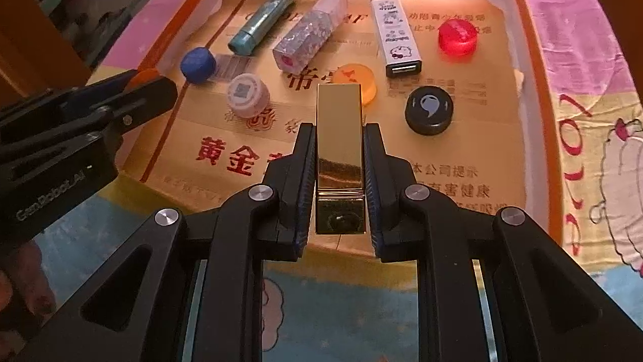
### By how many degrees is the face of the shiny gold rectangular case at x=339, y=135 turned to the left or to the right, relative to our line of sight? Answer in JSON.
{"direction": "left", "degrees": 7}

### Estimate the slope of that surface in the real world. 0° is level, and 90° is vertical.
3°

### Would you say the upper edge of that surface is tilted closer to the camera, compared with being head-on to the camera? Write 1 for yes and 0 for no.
0

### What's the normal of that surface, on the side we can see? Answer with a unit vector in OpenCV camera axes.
x=-0.16, y=-0.35, z=-0.92

